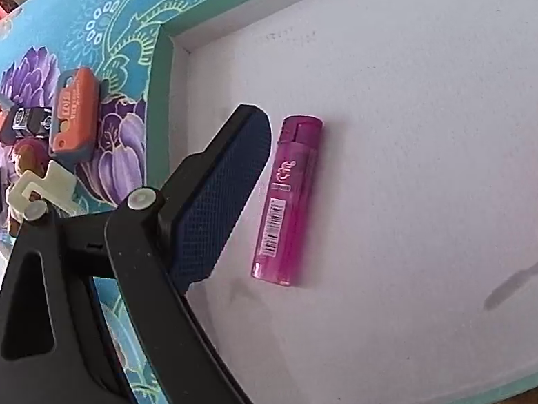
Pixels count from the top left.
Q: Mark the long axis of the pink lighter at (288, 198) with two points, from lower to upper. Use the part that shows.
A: (272, 282) and (306, 114)
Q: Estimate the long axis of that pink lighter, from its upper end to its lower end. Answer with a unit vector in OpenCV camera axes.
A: [-0.24, 0.97, -0.09]
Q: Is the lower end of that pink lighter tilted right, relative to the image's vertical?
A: no
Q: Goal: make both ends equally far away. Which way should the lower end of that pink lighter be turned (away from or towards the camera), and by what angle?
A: turn it away from the camera by 6 degrees
